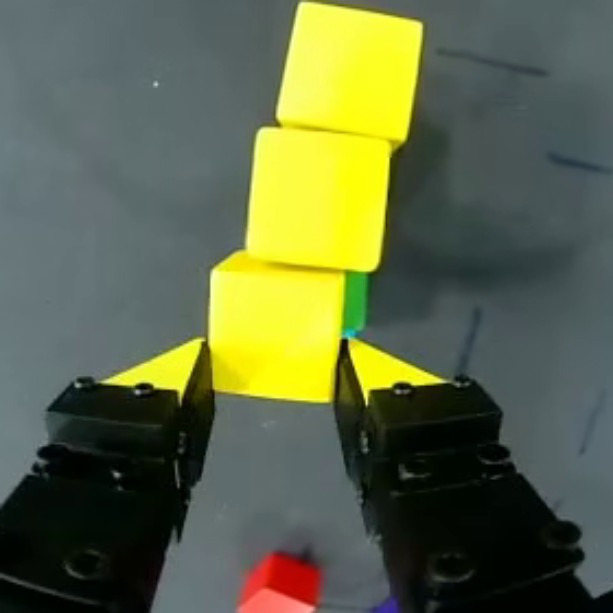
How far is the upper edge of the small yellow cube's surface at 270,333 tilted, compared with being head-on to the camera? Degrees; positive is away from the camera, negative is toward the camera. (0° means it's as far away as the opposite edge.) -20
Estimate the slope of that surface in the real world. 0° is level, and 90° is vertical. 5 degrees
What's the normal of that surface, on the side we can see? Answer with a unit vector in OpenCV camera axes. x=0.00, y=0.29, z=-0.96
